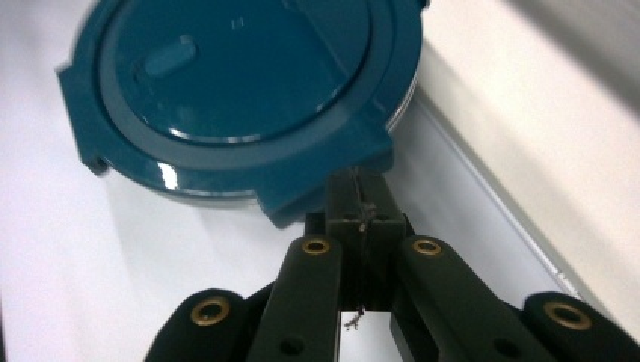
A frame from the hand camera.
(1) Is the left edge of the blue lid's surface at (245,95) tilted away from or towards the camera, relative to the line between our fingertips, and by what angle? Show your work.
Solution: Normal (right, down, forward): [-0.07, -0.32, -0.94]
Line between the fingertips: [1.00, 0.01, 0.01]
Result: away by 5°
